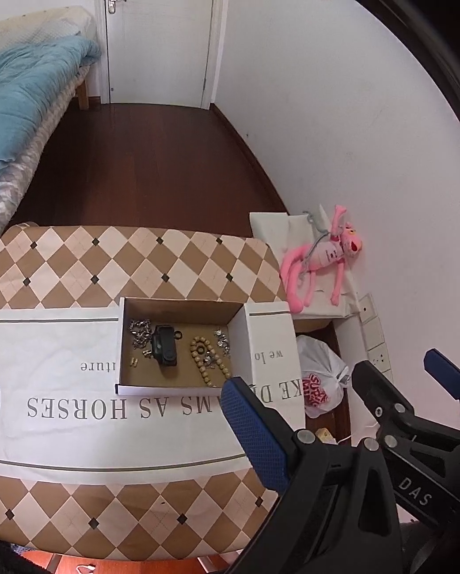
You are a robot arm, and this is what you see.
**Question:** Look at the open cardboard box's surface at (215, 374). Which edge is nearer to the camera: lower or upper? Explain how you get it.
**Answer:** Normal (right, down, forward): (0.35, -0.52, -0.78)
Result: The lower edge

